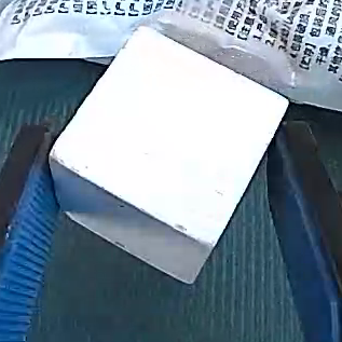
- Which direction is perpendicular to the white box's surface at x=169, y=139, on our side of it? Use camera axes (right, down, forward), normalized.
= x=0.07, y=-0.36, z=-0.93
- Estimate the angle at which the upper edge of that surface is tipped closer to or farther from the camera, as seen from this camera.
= Farther from the camera by 24 degrees.
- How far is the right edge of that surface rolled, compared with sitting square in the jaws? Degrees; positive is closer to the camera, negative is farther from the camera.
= -3
